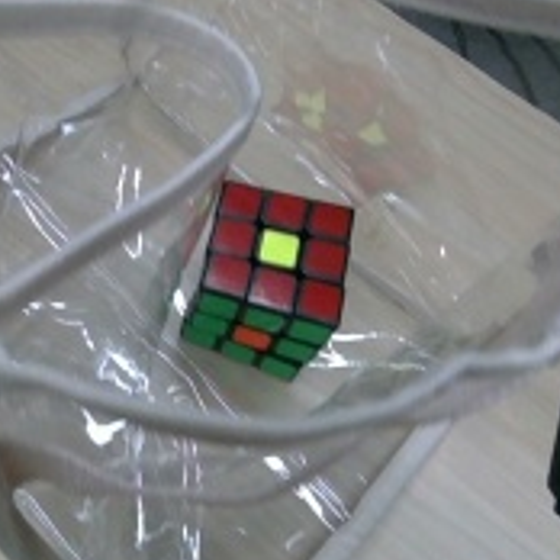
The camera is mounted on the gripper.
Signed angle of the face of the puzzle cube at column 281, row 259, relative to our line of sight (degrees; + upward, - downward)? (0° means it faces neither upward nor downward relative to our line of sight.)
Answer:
30
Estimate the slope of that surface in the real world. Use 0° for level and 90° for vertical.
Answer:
4 degrees
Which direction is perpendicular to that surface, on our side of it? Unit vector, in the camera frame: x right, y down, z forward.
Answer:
[0.16, -0.47, -0.87]
